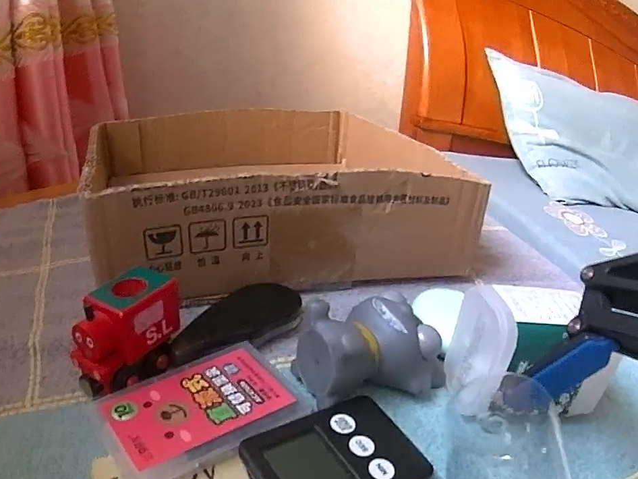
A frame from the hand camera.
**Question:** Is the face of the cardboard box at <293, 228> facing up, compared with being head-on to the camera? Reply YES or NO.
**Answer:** NO

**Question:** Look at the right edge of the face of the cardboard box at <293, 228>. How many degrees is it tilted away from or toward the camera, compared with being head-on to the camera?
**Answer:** away by 21°

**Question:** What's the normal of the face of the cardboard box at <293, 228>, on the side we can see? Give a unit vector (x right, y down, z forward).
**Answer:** (0.36, 0.41, -0.83)

